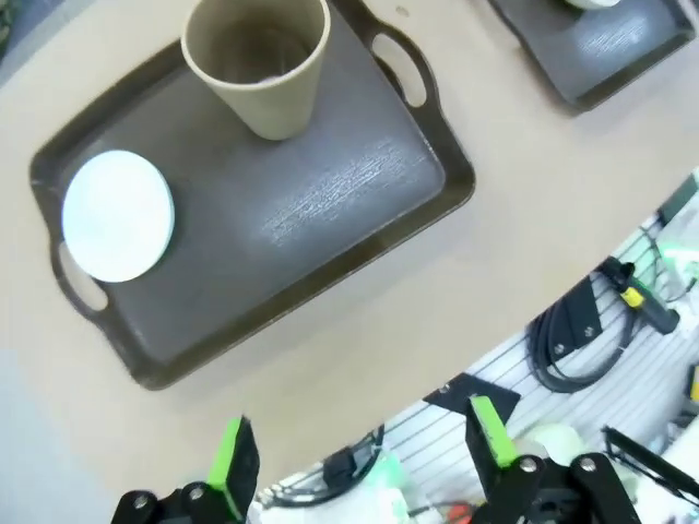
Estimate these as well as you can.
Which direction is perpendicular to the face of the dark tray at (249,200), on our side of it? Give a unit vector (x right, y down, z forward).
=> (0.08, 0.07, -0.99)
